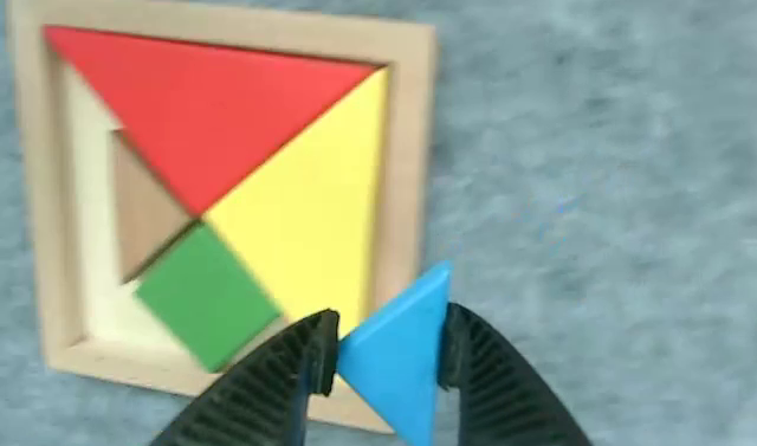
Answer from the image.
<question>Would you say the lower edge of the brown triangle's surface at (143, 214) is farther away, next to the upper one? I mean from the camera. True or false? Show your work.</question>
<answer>Normal (right, down, forward): x=-0.24, y=0.22, z=-0.95
Result: true</answer>
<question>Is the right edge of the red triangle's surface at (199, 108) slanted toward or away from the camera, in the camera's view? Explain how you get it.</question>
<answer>Normal (right, down, forward): x=-0.19, y=0.21, z=-0.96
Result: toward</answer>
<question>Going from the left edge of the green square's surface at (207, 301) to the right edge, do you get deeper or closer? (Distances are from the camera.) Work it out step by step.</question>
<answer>Normal (right, down, forward): x=-0.18, y=0.23, z=-0.96
Result: closer</answer>
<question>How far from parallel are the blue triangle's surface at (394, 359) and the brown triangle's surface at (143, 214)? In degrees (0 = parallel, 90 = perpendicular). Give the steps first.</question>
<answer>Normal (right, down, forward): x=0.11, y=0.17, z=-0.98
Other normal: x=-0.24, y=0.22, z=-0.95
Result: 20 degrees</answer>
